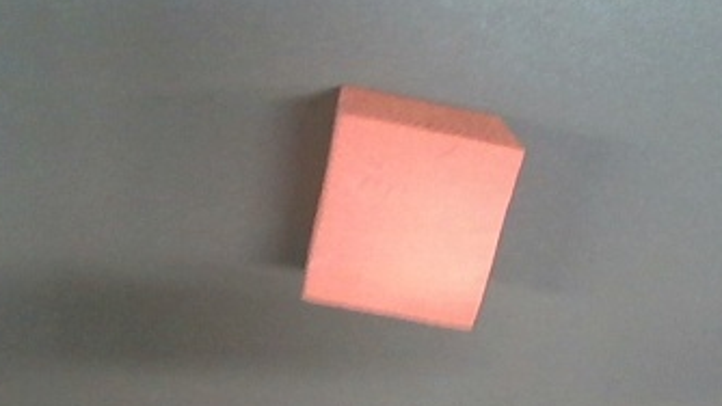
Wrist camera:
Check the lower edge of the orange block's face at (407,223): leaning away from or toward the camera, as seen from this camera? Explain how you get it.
Normal (right, down, forward): x=-0.02, y=0.23, z=-0.97
Result: Away from the camera
